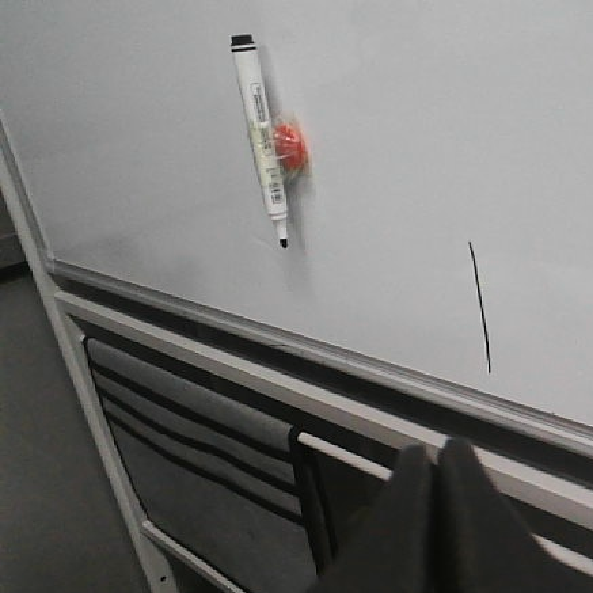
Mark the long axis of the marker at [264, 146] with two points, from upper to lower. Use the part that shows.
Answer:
[240, 35] and [285, 247]
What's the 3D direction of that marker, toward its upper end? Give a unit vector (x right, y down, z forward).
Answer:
x=-0.18, y=-0.91, z=-0.37
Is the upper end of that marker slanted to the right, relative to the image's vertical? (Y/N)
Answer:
N
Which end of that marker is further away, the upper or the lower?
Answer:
The lower end.
